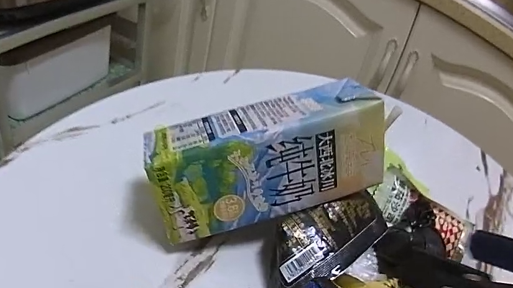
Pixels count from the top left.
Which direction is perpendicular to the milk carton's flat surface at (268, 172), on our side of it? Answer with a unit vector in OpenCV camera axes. [0.26, 0.43, -0.86]
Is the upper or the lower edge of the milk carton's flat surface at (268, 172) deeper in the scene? lower
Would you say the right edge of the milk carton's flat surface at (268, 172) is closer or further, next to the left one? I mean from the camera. further
